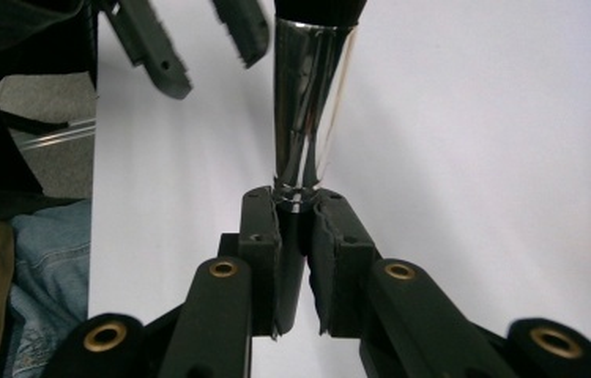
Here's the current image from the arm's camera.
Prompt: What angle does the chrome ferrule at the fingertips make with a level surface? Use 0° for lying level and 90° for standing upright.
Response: 72°

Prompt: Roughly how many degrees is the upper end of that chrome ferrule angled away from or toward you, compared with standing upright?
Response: away by 17°

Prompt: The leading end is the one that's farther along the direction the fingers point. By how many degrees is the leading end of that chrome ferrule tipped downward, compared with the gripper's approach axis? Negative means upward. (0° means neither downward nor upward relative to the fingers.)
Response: 67

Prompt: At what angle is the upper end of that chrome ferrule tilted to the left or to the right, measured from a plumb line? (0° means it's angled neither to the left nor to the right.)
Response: right by 7°

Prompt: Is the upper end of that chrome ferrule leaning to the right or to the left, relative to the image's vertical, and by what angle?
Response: right by 7°

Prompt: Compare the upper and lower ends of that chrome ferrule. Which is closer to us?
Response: upper

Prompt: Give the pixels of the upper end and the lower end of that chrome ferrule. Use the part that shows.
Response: (317,22) and (294,212)

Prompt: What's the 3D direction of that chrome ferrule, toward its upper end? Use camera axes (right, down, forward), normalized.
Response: [0.09, -0.76, -0.64]

